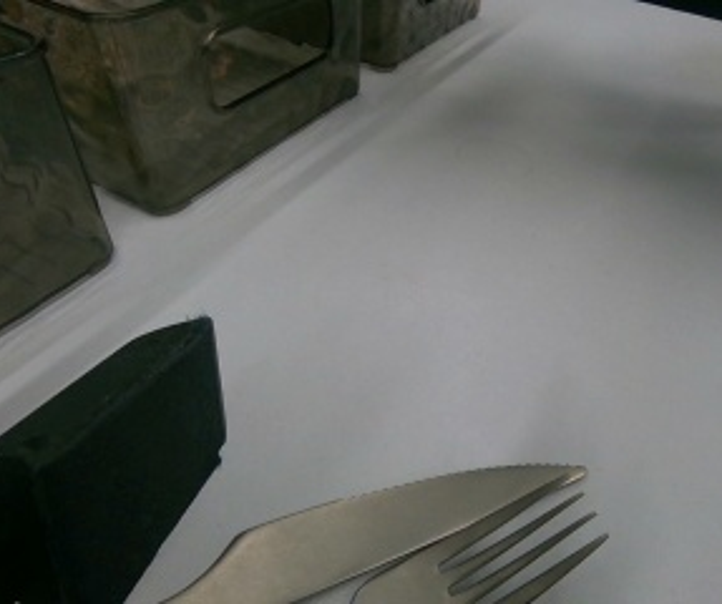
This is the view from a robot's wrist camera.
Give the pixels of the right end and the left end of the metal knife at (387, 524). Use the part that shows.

(581, 463) and (166, 591)

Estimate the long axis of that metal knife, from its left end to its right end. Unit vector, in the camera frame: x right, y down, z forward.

x=0.97, y=-0.17, z=0.18

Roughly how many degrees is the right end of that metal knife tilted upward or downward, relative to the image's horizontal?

up by 17°

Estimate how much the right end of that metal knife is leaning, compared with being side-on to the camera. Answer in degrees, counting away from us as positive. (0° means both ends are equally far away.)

9

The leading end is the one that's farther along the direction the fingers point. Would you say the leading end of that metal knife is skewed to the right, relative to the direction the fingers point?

yes

